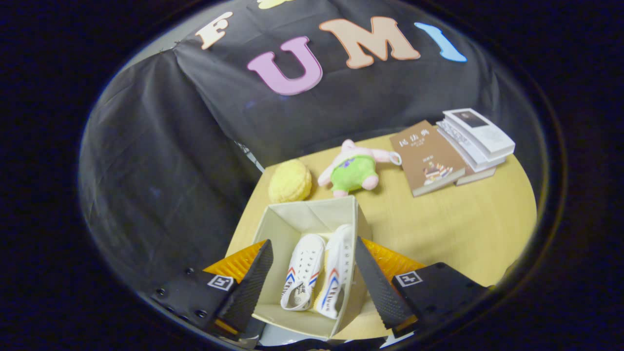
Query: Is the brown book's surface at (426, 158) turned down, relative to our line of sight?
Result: no
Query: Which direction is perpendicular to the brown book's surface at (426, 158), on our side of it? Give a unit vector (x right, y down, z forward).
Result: x=-0.66, y=-0.59, z=-0.46
